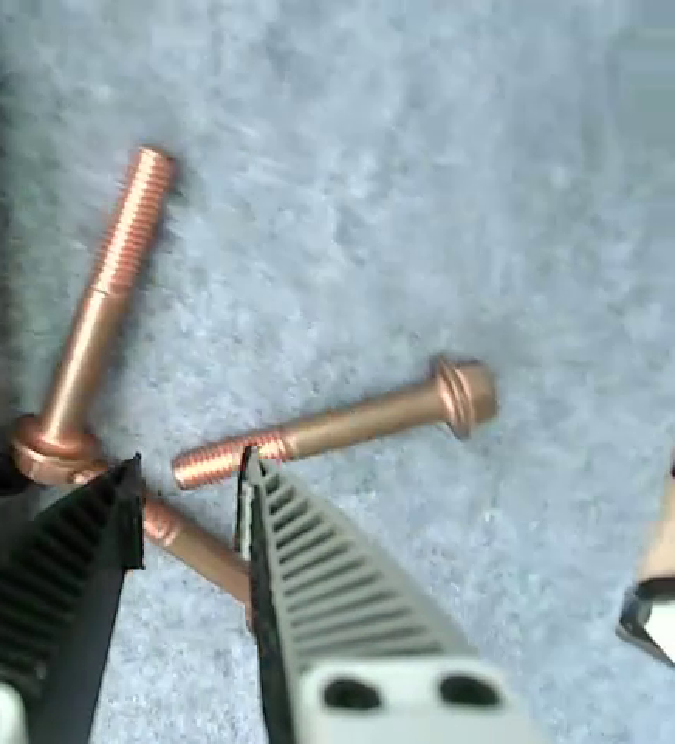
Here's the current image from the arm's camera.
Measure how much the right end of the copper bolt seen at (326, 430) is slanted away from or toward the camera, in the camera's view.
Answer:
5° away from the camera
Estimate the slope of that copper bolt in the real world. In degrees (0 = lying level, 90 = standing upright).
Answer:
3°
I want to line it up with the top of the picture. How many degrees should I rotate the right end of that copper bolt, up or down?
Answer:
turn it 14° down
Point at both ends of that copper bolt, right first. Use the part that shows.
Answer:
(496, 389) and (172, 468)
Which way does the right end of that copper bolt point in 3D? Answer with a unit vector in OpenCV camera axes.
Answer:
x=0.96, y=-0.25, z=0.11
